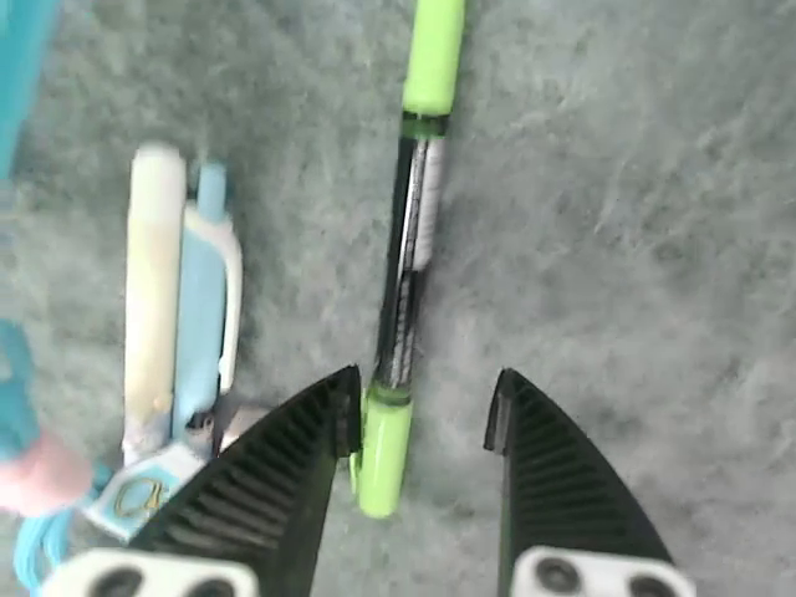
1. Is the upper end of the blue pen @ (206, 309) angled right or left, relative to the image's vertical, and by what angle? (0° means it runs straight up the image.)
Right by 5°
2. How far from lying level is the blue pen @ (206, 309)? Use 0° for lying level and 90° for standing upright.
3°
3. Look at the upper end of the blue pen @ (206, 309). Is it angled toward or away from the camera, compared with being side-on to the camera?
Toward the camera
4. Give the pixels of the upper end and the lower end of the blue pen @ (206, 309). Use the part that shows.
(217, 163) and (194, 458)
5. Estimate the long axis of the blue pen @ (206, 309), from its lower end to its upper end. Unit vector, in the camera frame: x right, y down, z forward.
x=0.20, y=-0.91, z=-0.37
